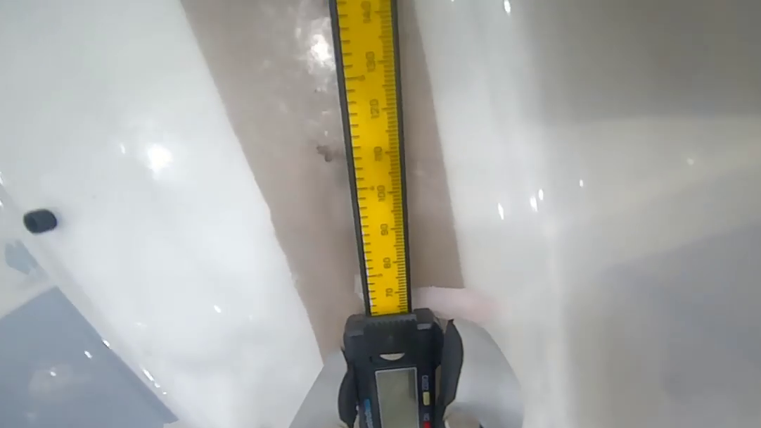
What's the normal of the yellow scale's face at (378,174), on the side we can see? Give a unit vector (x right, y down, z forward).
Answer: (0.07, 0.17, -0.98)
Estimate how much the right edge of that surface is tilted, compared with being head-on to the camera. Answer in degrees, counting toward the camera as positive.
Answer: -4
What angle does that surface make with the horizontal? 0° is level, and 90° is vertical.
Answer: 8°.
